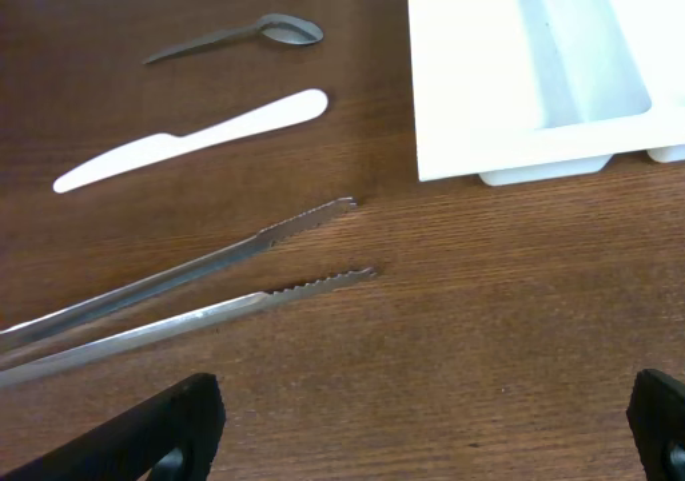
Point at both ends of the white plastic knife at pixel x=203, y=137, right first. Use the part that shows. x=328, y=102 and x=49, y=181
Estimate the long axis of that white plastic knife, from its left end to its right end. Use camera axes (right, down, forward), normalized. (0.94, -0.25, -0.24)
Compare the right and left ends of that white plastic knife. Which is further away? Left
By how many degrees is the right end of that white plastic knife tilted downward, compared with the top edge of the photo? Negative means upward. -16
